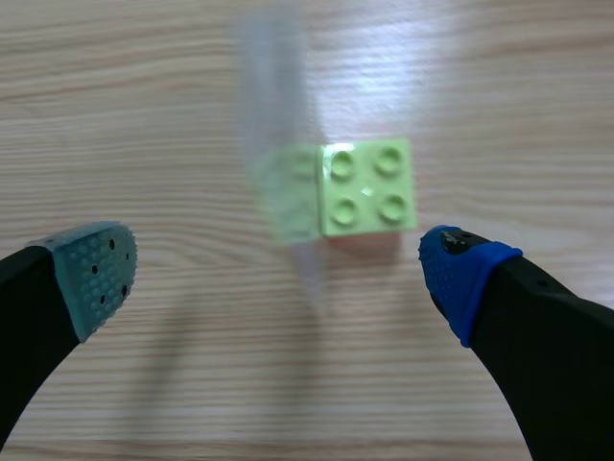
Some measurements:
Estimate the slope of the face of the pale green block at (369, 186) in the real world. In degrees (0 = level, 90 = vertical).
4 degrees
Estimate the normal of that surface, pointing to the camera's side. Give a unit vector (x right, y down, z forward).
(-0.06, -0.03, -1.00)
